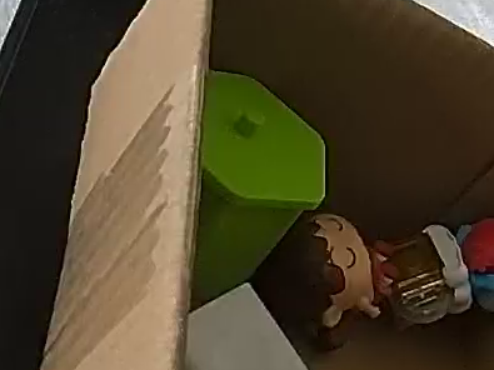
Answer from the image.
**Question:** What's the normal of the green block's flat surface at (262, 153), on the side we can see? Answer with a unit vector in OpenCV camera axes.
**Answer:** (0.47, -0.61, -0.64)

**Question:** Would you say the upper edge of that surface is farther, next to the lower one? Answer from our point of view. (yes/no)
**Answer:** yes

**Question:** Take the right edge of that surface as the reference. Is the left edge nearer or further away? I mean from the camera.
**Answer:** nearer

